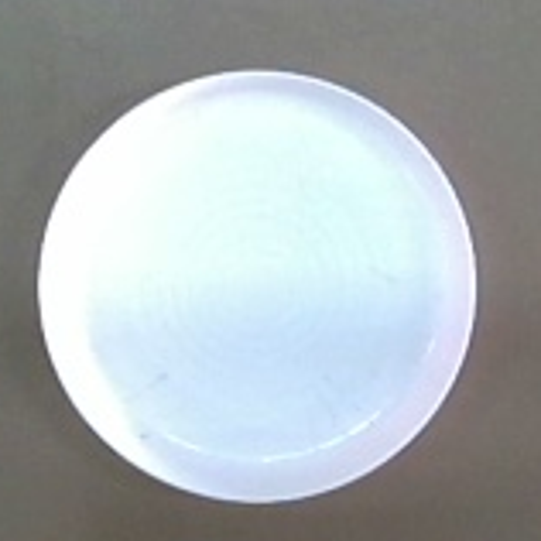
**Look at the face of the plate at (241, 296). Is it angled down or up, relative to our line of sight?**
down

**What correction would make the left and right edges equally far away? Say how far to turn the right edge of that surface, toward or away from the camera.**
0°

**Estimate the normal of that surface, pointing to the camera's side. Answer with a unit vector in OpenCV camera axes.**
[0.02, 0.15, -0.99]

